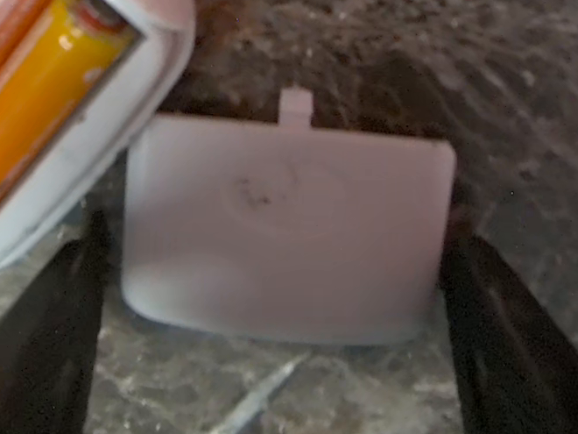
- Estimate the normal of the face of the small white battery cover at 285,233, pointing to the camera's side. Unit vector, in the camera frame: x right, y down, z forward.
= (0.03, 0.57, -0.82)
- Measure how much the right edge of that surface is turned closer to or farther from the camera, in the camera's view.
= 2° farther
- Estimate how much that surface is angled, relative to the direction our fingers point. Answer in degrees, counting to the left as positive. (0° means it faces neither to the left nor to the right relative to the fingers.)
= 1
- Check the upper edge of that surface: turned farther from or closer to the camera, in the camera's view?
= closer
